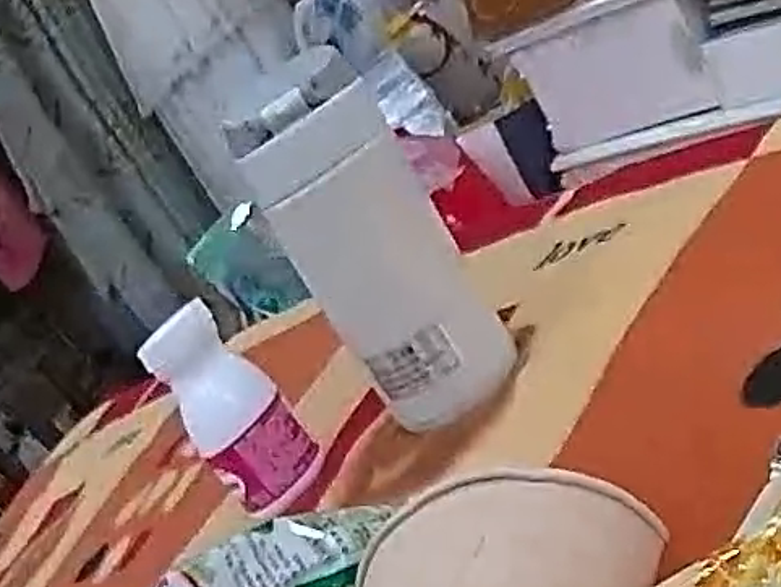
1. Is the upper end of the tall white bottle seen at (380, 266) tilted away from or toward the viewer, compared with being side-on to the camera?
Toward
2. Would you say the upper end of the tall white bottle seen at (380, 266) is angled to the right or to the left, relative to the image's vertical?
Left
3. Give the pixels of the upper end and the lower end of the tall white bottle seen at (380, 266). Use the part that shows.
(296, 117) and (469, 414)
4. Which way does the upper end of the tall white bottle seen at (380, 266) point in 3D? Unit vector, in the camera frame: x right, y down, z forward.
[-0.52, -0.82, -0.24]
